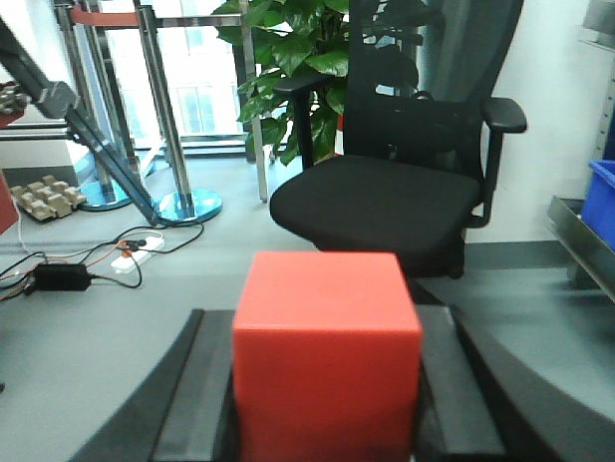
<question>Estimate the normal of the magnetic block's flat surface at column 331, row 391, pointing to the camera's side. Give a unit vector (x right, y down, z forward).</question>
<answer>(-0.01, 0.42, -0.91)</answer>
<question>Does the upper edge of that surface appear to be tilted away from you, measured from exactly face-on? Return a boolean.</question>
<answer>false</answer>
